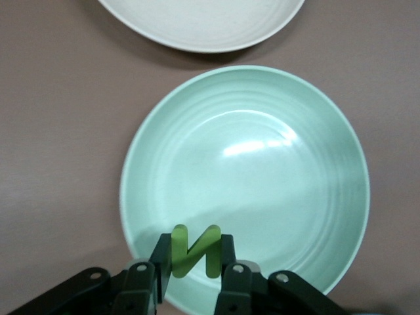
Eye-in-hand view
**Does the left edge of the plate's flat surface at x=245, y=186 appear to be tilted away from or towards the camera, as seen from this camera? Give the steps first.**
Normal (right, down, forward): [0.17, -0.06, -0.98]
Result: Towards.

